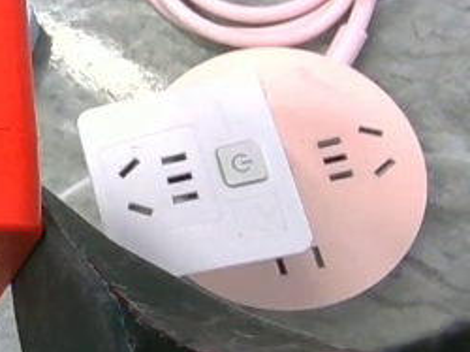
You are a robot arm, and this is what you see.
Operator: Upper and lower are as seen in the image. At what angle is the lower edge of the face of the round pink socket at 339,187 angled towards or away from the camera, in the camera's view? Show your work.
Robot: Normal (right, down, forward): x=0.04, y=-0.11, z=-0.99
Result: towards by 6 degrees
